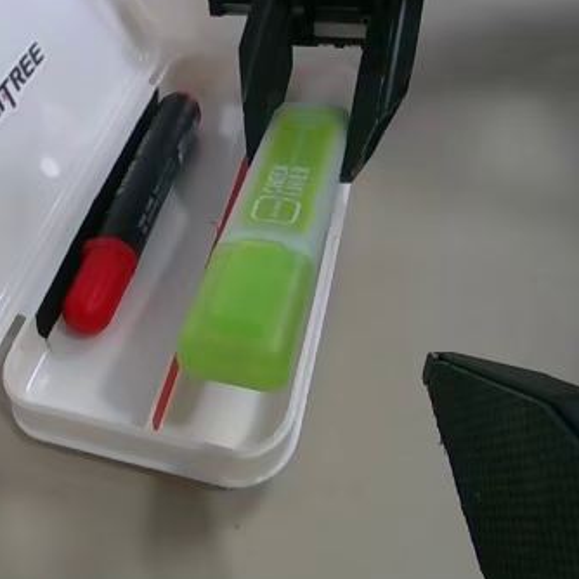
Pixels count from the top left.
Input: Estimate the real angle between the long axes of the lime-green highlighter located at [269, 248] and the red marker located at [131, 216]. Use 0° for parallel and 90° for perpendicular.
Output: 3 deg
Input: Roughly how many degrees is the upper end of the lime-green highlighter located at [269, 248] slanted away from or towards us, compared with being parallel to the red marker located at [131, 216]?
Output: 2 deg away from us
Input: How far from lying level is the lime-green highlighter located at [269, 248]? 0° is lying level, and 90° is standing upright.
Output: 1 deg
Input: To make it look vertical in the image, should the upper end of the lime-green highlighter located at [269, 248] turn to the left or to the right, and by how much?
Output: turn it 18 deg to the left
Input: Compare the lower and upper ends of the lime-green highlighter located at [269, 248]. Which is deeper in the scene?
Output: the upper end
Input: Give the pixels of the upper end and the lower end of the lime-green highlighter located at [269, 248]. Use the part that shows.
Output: [314, 103] and [225, 386]
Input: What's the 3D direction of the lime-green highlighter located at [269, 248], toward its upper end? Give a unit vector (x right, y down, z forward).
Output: (0.19, -0.71, 0.68)
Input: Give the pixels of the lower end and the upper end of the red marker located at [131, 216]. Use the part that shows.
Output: [77, 332] and [187, 94]
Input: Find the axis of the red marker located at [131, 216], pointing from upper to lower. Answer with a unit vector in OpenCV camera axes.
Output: (-0.17, 0.74, -0.65)
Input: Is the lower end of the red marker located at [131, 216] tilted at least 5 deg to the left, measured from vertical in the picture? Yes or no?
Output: yes
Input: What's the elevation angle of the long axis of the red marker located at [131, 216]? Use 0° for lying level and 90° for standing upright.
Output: 1 deg
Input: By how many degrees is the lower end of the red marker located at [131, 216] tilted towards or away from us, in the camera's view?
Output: 44 deg towards us
